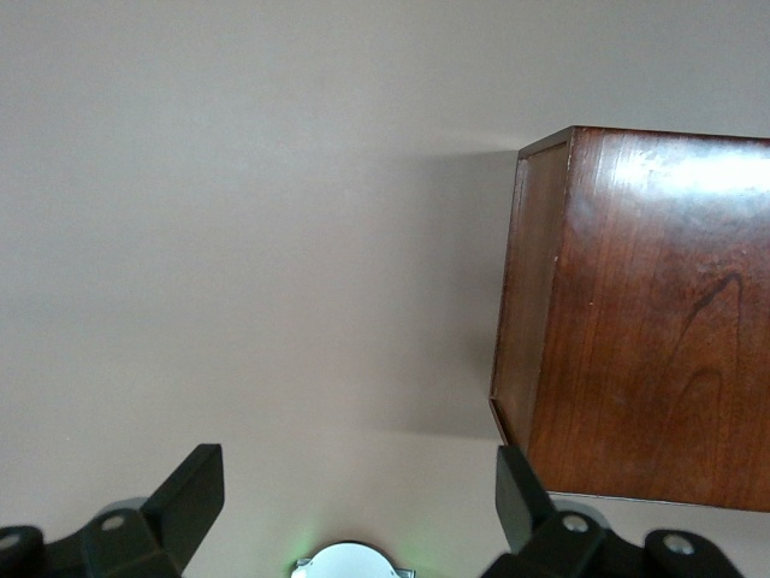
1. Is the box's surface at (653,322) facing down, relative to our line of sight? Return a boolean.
True
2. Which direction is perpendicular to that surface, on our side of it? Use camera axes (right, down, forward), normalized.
[-0.06, 0.18, -0.98]
